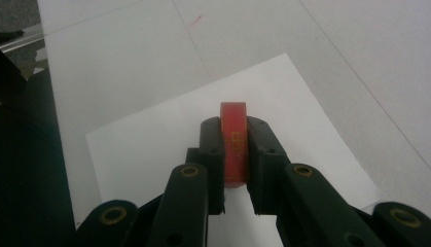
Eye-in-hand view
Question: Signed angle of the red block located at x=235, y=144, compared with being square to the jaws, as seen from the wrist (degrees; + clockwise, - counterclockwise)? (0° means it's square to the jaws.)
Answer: -2

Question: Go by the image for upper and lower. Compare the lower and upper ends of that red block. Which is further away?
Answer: upper

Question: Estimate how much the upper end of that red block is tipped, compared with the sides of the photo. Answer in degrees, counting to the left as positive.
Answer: 4

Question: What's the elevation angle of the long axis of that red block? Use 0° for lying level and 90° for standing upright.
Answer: 3 degrees

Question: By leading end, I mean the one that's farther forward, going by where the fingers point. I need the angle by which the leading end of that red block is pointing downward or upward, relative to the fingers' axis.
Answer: 49 degrees up

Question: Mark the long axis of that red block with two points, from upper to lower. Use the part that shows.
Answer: x=232, y=102 and x=238, y=187

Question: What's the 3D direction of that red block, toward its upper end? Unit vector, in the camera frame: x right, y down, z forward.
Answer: [-0.03, -0.92, 0.39]

